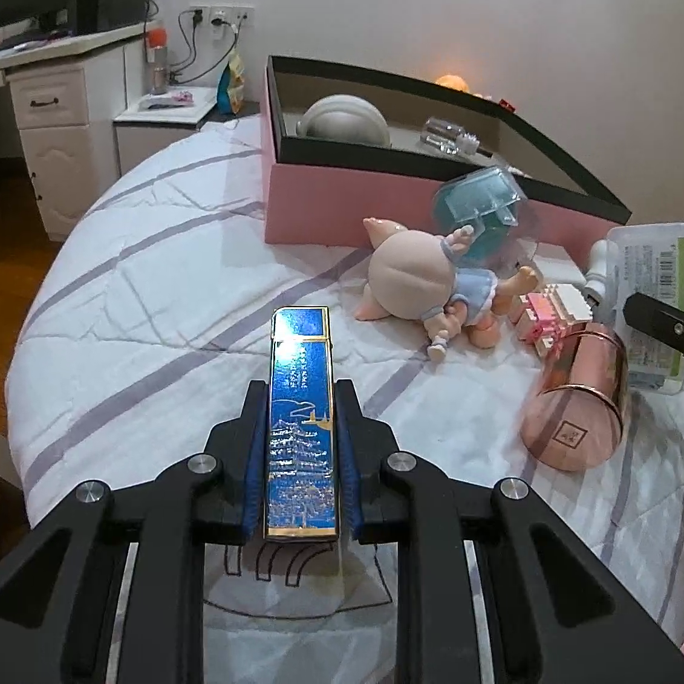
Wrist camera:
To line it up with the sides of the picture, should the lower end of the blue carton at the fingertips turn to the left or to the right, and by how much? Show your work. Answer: Ends: lower <298, 541>; upper <304, 307>
Result: turn it right by 1 degree
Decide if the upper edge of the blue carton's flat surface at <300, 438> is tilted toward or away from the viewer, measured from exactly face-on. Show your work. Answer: Normal (right, down, forward): x=0.08, y=-0.64, z=-0.76
Result: away
